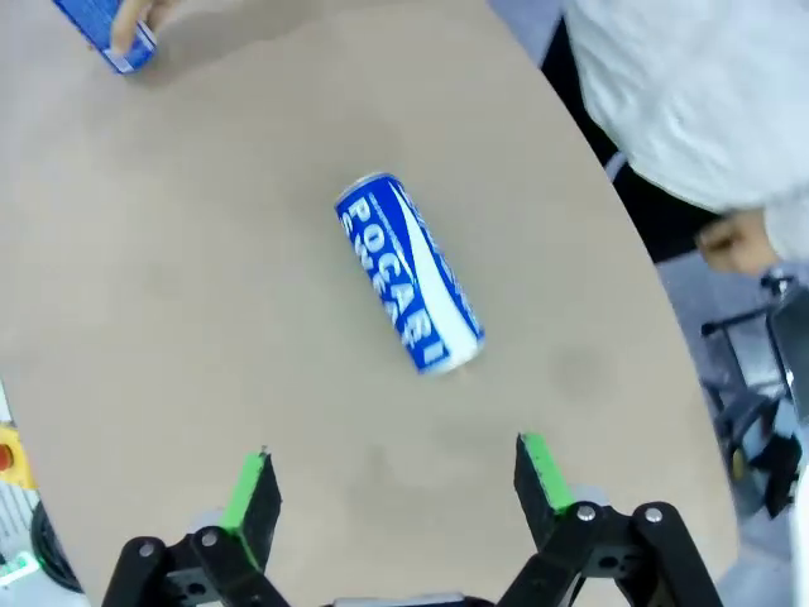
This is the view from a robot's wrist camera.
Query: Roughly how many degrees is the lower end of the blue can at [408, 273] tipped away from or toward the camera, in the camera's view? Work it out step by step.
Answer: Ends: lower [458, 365]; upper [357, 181]
Axis, upper to lower (right, down, forward): x=0.48, y=0.88, z=-0.07
Result: Toward the camera by 7 degrees.
